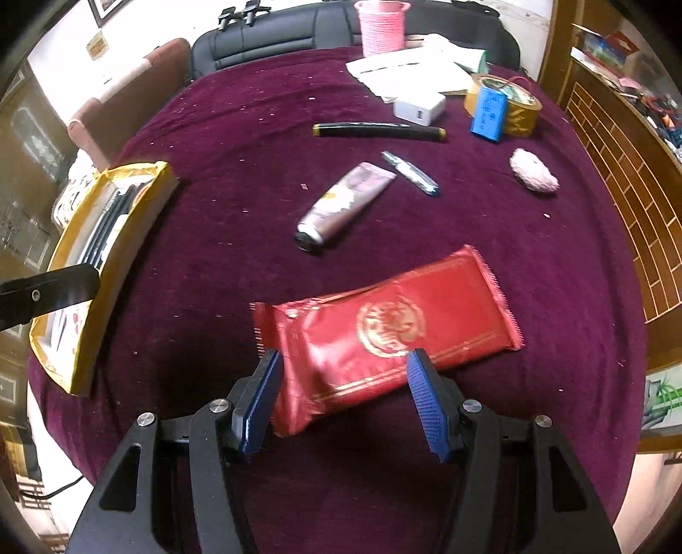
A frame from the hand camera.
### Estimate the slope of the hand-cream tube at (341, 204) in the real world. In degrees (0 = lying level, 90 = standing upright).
7 degrees

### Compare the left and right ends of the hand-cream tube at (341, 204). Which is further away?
the right end

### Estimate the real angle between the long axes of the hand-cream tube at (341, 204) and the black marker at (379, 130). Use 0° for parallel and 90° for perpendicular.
61 degrees

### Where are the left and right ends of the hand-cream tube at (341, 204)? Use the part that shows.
(297, 246) and (387, 164)

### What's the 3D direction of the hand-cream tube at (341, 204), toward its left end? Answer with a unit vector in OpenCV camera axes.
x=-0.61, y=0.70, z=-0.38

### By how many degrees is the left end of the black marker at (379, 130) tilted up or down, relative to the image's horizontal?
2 degrees up

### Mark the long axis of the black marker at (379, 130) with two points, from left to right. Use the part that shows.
(312, 130) and (446, 136)

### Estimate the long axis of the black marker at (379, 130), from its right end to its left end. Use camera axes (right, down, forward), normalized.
x=-0.99, y=-0.08, z=0.15

